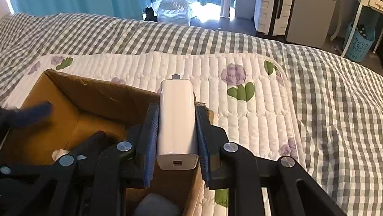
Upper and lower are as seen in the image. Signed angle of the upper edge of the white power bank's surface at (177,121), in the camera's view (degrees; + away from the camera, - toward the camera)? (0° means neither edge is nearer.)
28
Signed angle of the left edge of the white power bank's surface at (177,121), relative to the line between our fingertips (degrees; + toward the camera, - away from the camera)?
-1
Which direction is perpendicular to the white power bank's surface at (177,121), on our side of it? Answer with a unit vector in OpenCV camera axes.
[0.04, -0.53, -0.84]
